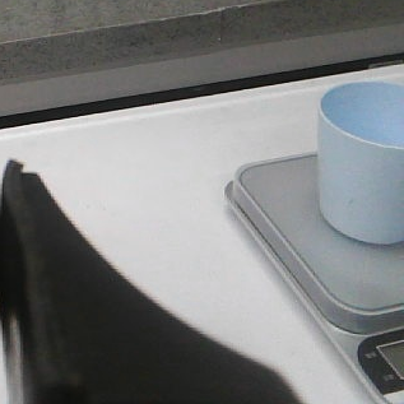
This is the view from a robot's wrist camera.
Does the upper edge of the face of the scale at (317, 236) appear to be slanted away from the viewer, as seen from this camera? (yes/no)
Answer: yes
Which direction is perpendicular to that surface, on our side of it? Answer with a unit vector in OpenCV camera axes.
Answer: x=0.03, y=-0.76, z=-0.65
